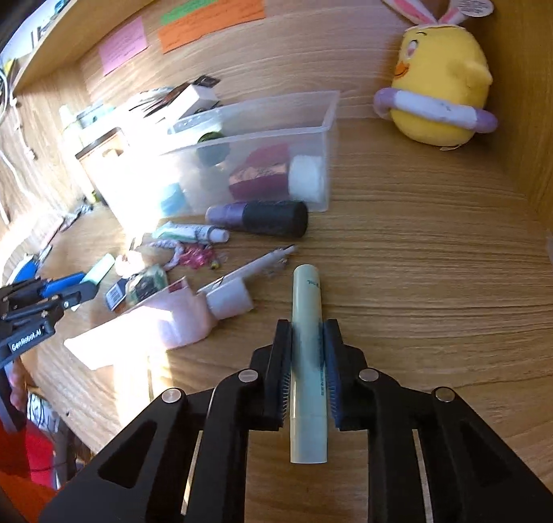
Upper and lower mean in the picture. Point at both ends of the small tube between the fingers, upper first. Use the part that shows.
<306, 264> and <307, 463>
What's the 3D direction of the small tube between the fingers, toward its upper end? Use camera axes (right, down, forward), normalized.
x=0.07, y=-0.73, z=0.68
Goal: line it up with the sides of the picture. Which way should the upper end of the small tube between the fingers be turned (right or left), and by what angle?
0 degrees
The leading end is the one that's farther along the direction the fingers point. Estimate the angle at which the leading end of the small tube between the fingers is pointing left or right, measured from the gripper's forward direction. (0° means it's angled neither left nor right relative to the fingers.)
0 degrees
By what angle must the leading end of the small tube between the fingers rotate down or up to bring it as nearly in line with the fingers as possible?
Turn it down by 33 degrees
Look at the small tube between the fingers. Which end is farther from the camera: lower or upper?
Upper
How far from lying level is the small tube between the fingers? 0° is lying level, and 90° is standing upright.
1 degree
